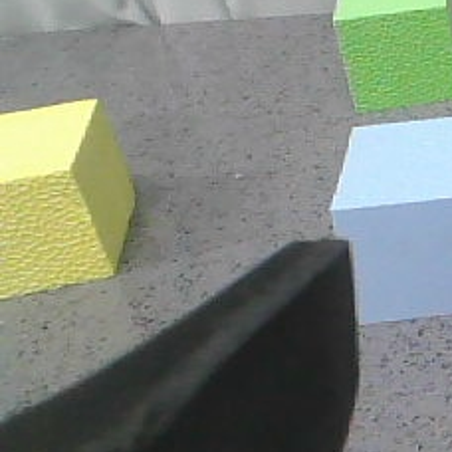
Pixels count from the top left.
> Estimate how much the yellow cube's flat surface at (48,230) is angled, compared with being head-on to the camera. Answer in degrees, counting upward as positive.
-37
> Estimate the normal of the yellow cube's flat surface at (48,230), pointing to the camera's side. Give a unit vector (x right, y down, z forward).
[-0.03, 0.60, -0.80]
